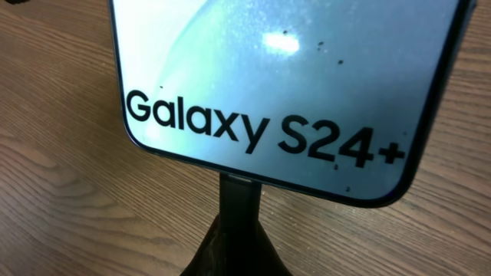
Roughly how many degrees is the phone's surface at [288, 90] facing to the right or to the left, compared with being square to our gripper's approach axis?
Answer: Left by 20°
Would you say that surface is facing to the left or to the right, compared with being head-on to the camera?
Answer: Left
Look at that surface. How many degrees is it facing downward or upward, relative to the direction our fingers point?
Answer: Up by 6°
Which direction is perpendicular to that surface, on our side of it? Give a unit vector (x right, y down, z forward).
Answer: (-0.33, 0.30, -0.89)
